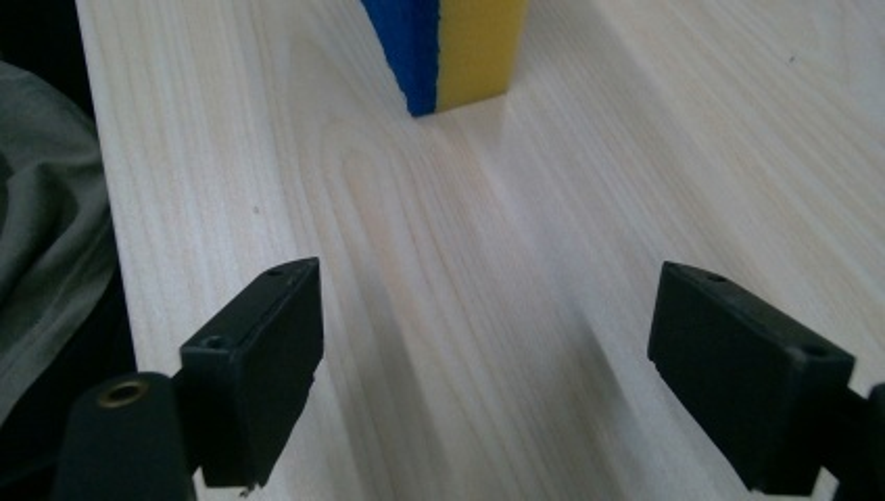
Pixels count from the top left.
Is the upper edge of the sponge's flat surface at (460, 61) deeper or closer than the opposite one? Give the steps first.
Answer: Normal (right, down, forward): x=0.33, y=0.88, z=-0.35
Result: Closer.
